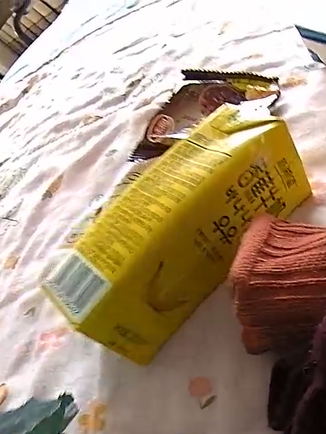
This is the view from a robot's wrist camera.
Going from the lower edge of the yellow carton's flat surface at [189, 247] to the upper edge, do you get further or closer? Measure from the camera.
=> Closer
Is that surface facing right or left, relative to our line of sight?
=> Right
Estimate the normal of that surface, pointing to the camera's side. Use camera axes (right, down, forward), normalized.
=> x=0.53, y=0.31, z=-0.79
